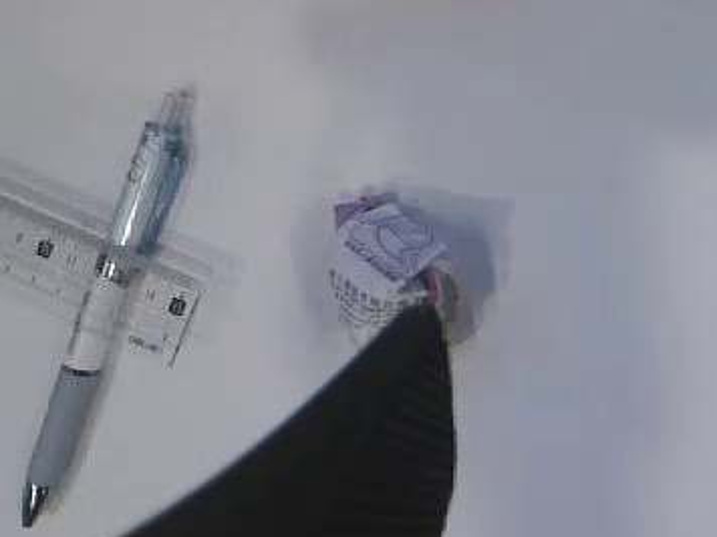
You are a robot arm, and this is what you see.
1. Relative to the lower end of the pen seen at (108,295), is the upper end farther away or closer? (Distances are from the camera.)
Closer.
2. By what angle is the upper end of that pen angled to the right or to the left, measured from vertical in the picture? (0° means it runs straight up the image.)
To the right by 20 deg.
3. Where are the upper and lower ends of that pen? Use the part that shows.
(184,90) and (26,526)
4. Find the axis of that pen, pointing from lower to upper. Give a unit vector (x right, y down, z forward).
[0.31, -0.93, -0.20]
